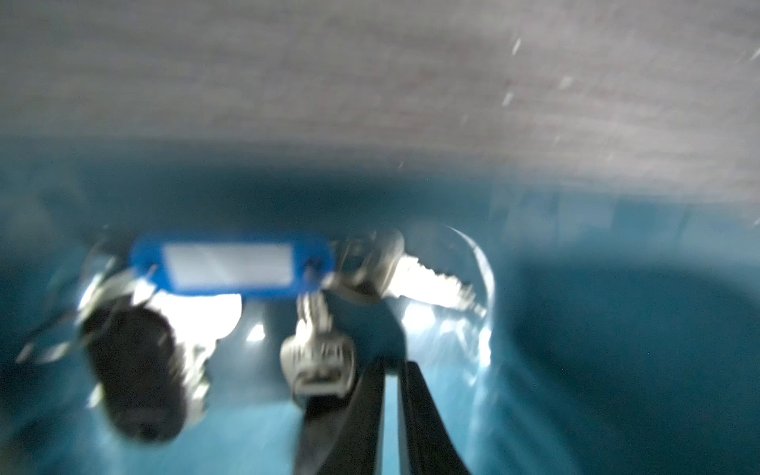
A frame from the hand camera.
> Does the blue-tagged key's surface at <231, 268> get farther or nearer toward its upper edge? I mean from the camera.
Nearer.
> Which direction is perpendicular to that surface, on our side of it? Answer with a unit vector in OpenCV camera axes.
x=0.16, y=0.27, z=-0.95
